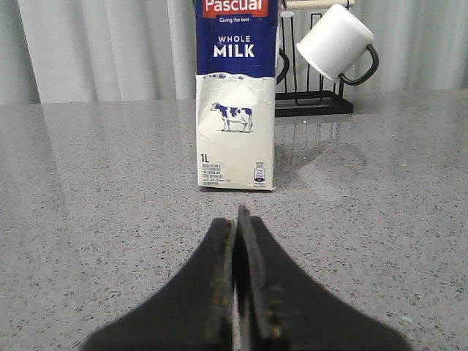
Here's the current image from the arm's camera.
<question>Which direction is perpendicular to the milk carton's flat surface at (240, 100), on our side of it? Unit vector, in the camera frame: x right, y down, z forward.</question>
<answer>[-0.19, 0.36, -0.91]</answer>
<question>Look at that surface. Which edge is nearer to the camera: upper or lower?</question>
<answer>The upper edge</answer>
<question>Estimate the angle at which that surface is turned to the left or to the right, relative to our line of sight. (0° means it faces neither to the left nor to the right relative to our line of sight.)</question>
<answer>10 degrees to the left</answer>
